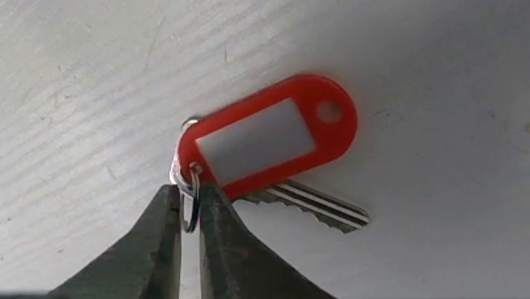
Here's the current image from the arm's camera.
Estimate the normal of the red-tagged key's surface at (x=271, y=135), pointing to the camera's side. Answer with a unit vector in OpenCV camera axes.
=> x=-0.27, y=0.38, z=-0.88
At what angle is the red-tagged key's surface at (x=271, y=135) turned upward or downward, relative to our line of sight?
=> Down by 22 deg.
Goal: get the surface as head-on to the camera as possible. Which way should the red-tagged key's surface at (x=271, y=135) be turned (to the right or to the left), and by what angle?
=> Turn it right by 16 deg.
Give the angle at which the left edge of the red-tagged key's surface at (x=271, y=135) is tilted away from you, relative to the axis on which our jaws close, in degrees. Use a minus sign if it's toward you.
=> 22
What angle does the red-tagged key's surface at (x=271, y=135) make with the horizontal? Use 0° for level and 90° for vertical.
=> 3 deg.
